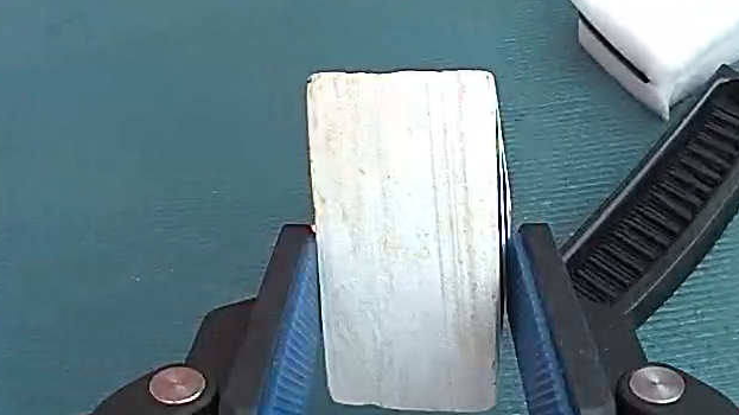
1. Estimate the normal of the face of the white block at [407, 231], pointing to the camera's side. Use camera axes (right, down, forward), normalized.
(-0.21, 0.21, -0.96)
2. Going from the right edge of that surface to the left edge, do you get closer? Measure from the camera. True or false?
False
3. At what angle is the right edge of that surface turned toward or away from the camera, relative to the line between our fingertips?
Toward by 9°
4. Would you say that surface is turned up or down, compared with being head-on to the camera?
Down
